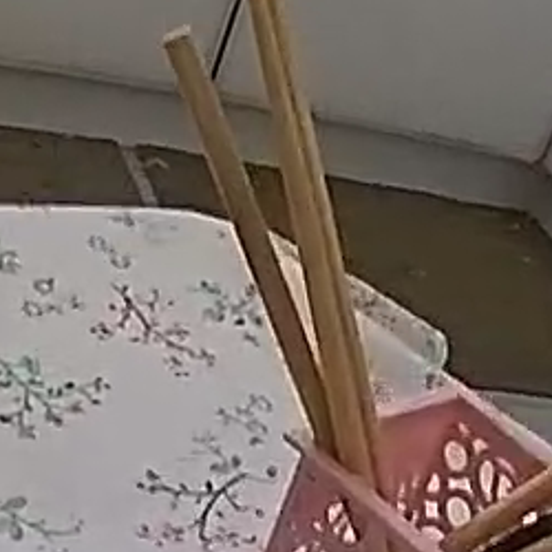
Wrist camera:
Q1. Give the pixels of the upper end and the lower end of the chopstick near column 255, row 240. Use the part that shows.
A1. column 175, row 31 and column 335, row 450

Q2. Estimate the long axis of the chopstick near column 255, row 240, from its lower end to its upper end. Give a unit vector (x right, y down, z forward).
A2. (-0.34, -0.89, -0.32)

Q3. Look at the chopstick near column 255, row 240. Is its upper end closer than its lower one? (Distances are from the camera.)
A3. yes

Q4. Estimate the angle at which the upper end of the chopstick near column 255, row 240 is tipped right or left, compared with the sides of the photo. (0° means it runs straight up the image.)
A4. left by 21 deg

